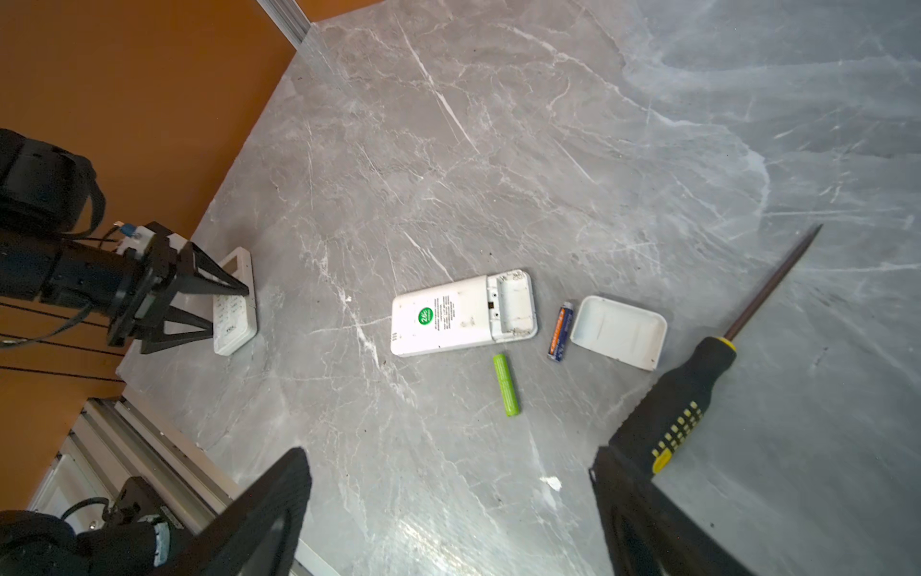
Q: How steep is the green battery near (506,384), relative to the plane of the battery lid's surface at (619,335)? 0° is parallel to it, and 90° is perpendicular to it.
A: 3°
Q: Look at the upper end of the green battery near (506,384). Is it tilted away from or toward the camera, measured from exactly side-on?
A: Away
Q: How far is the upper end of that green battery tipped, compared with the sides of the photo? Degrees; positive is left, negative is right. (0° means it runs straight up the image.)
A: 14
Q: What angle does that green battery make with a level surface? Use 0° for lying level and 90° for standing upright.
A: 1°
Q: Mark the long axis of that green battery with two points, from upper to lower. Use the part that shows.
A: (498,354) and (514,415)
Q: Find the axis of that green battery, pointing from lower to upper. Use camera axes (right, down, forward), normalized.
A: x=-0.21, y=-0.88, z=0.44
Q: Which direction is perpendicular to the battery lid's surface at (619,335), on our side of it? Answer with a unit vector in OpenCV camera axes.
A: x=-0.46, y=-0.25, z=-0.85
